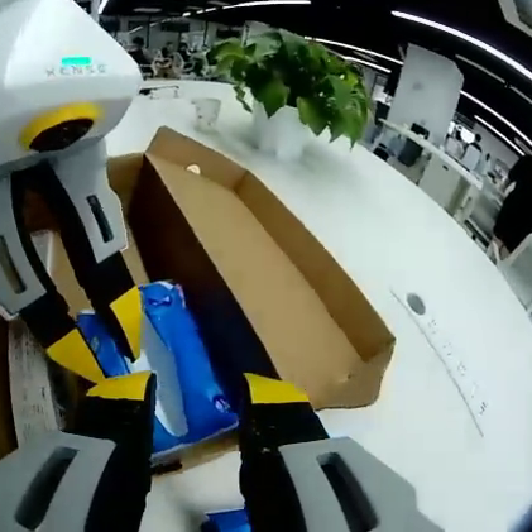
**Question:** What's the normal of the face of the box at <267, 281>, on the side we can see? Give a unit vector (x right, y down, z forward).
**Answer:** x=0.65, y=-0.69, z=-0.32

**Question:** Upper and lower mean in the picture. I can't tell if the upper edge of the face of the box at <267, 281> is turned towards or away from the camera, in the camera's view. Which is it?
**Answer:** Away.

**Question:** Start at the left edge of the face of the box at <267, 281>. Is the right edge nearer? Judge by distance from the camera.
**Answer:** No.

